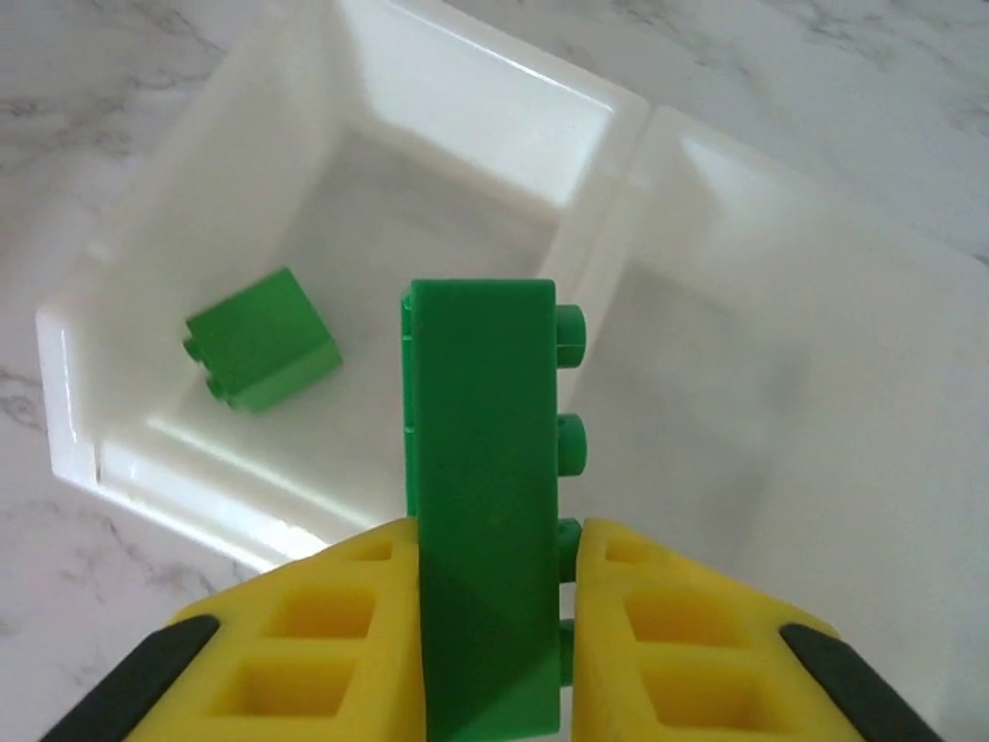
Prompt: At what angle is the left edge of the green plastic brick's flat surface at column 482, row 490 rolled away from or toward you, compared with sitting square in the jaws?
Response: Toward by 4 degrees

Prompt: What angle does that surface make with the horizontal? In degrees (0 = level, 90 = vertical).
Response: 16 degrees

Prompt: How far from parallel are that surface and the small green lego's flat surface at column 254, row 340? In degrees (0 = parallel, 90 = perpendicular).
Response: 15 degrees

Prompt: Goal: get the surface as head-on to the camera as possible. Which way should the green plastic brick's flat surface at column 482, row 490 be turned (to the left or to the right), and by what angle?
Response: Turn it left by 3 degrees

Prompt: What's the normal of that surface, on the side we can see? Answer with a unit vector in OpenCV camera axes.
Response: (0.06, 0.02, -1.00)

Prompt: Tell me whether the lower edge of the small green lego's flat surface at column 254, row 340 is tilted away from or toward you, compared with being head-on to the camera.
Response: Toward

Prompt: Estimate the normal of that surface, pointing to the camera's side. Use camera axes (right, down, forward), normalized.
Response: (0.15, -0.21, -0.97)

